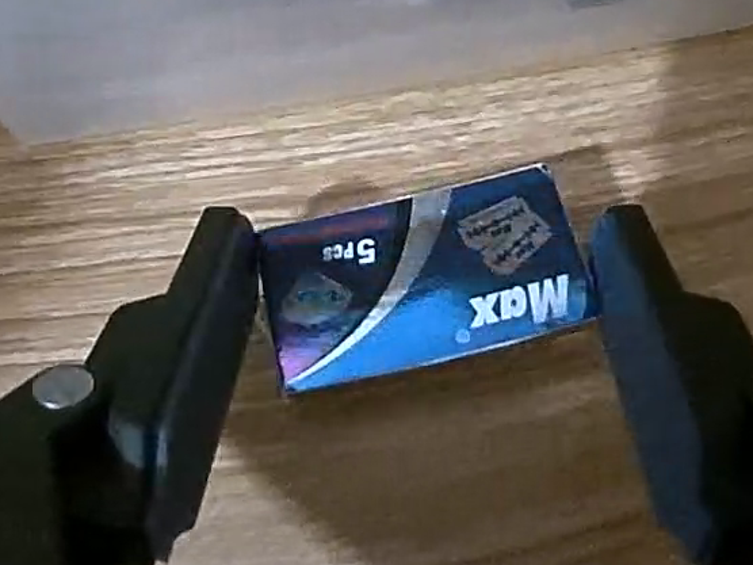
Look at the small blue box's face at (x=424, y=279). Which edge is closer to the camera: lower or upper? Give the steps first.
Normal (right, down, forward): x=-0.07, y=-0.30, z=-0.95
Result: The lower edge.

